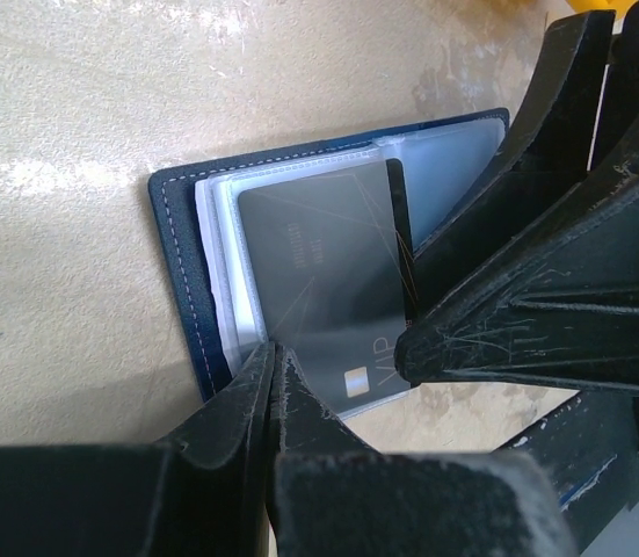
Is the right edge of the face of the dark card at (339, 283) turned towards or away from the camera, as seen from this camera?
Away from the camera
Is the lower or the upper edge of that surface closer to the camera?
The upper edge
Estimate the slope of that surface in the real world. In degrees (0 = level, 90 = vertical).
19°
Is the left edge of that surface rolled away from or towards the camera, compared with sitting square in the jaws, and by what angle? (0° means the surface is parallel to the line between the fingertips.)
18° towards the camera
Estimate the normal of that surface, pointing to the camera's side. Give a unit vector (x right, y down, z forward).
(0.35, 0.24, -0.90)
